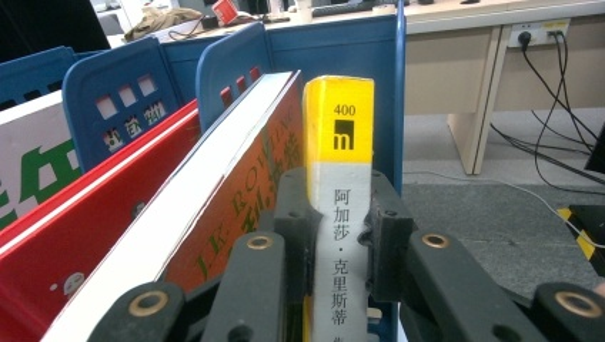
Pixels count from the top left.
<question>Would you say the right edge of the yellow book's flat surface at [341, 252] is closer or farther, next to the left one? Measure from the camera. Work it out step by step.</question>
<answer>Normal (right, down, forward): x=0.09, y=0.06, z=-0.99
Result: Farther.</answer>
